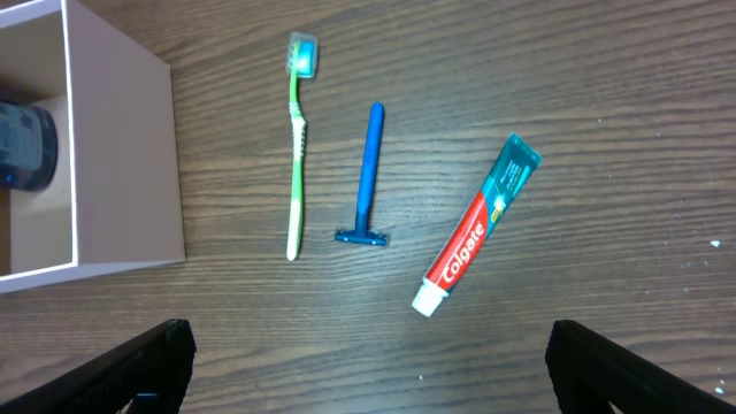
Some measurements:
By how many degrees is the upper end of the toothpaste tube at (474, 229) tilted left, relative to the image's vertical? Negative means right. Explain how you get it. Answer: Ends: upper (532, 141); lower (418, 311)
Result: -34
